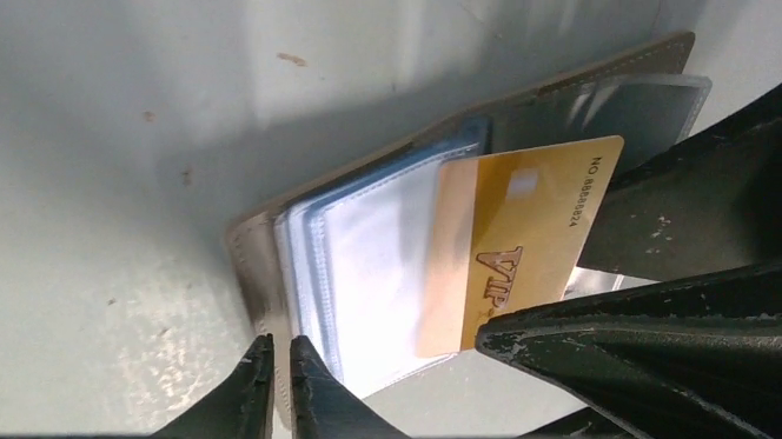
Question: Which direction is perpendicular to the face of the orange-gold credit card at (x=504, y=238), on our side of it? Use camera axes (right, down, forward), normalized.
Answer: (0.26, 0.51, -0.82)

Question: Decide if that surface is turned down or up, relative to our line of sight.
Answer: down

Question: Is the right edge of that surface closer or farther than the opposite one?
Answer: farther

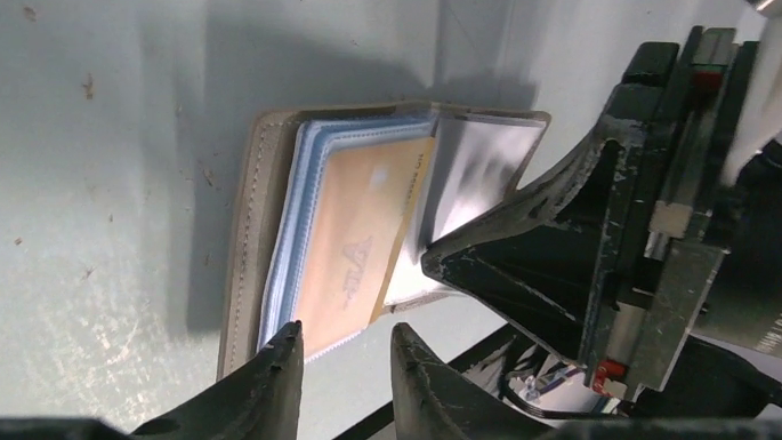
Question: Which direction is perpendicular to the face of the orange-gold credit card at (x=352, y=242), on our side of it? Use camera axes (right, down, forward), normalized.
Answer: (0.71, 0.47, -0.53)

